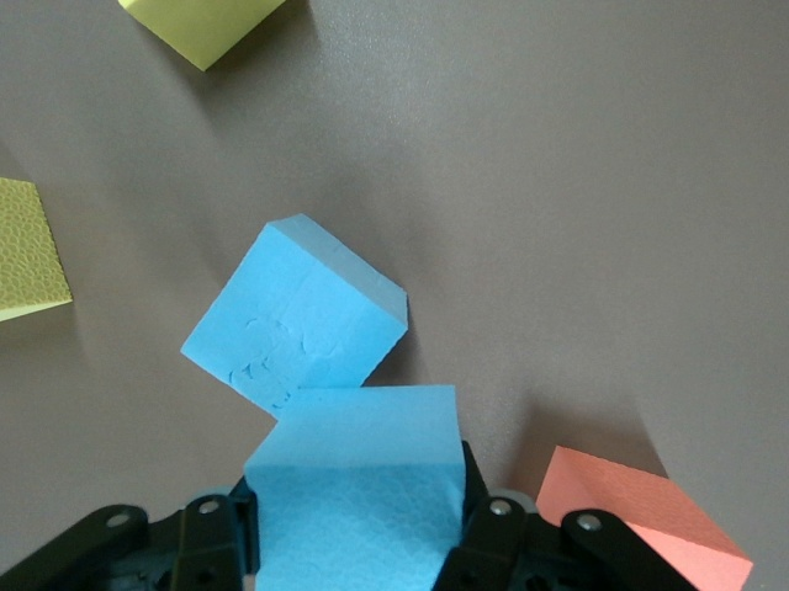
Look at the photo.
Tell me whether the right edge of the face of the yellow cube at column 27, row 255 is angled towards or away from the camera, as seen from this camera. away from the camera
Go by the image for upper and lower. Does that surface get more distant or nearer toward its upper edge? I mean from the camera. more distant
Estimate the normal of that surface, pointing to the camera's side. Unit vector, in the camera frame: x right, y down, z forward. (0.96, -0.25, -0.10)
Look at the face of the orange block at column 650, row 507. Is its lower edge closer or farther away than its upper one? closer
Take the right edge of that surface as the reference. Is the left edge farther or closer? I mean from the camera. closer
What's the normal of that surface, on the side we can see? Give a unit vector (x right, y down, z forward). (0.29, -0.95, -0.15)
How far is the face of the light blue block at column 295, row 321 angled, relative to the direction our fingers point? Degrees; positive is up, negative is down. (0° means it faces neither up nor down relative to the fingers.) -3
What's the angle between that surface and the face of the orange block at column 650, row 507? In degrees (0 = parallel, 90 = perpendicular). 89°
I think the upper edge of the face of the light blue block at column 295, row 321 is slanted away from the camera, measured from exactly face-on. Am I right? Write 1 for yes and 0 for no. 0
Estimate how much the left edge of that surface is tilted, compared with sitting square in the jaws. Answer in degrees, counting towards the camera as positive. -1
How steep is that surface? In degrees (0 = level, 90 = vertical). 2°
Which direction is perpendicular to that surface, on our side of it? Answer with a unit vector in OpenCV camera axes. (-0.02, 0.14, -0.99)
